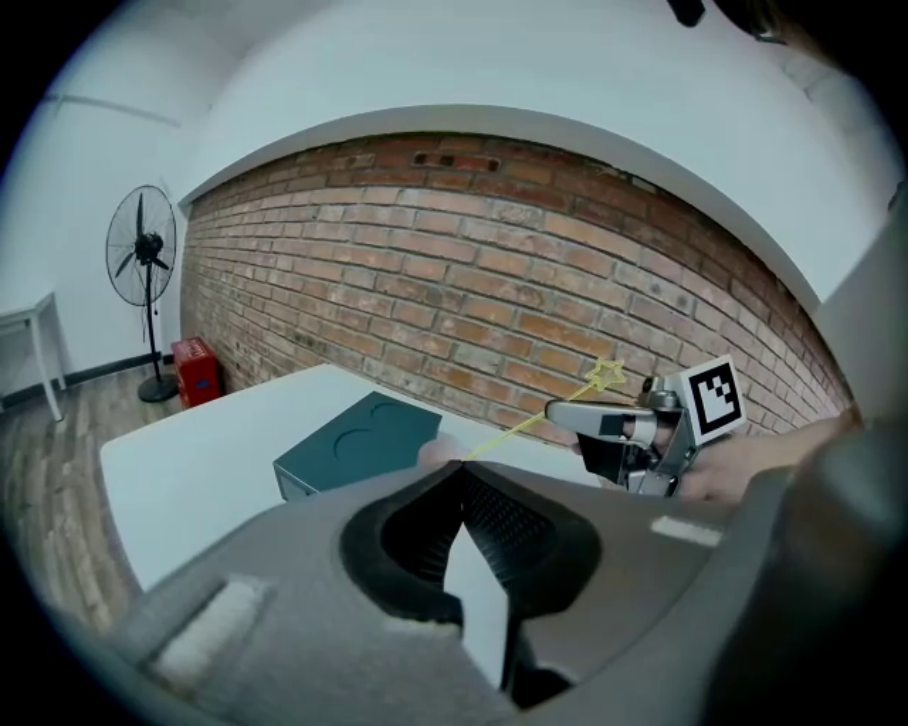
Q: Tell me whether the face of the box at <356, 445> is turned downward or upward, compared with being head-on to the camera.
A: up
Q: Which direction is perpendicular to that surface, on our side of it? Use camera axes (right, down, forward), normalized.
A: (0.28, -0.92, -0.29)
